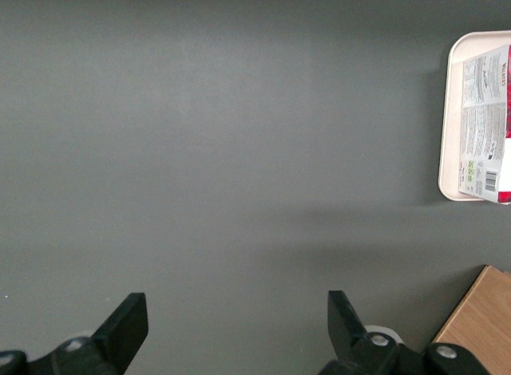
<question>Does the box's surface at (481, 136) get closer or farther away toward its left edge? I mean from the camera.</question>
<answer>Farther away.</answer>
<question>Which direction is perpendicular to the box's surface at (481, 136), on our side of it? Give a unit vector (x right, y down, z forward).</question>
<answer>x=-1.00, y=0.04, z=0.06</answer>
